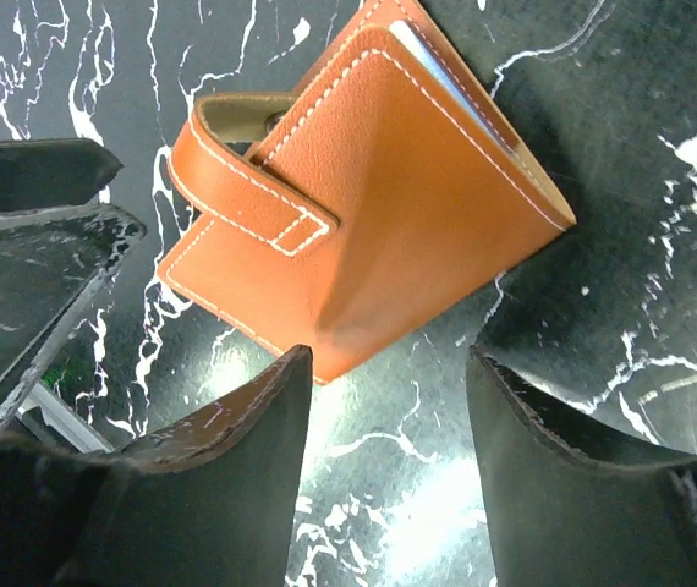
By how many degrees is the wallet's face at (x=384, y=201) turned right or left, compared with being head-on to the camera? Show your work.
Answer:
Normal (right, down, forward): [-0.11, 0.70, -0.71]
Result: 4° left.
